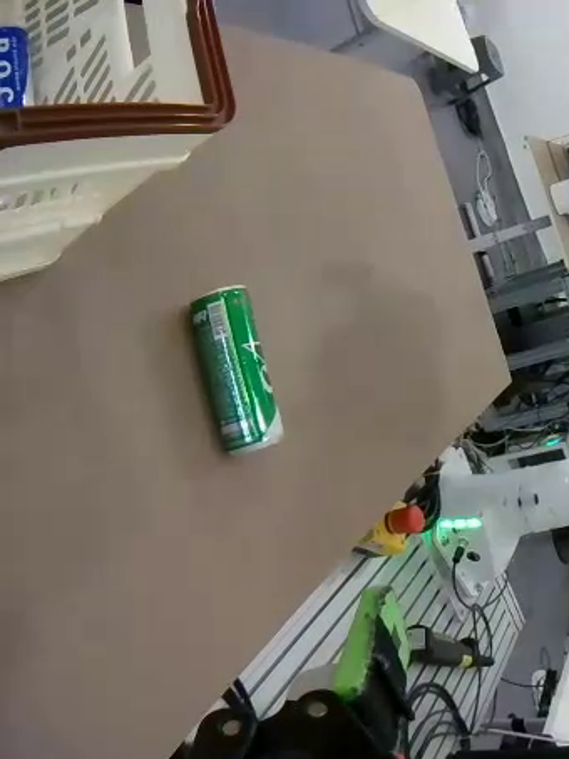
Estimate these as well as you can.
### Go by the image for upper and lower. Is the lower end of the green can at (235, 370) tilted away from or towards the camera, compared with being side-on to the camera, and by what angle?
3 deg towards the camera.

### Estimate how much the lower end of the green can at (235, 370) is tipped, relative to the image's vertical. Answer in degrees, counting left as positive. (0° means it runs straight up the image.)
-15

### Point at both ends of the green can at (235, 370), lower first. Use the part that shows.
(258, 449) and (214, 290)

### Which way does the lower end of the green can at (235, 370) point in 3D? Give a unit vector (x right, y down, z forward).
(0.29, 0.96, -0.02)

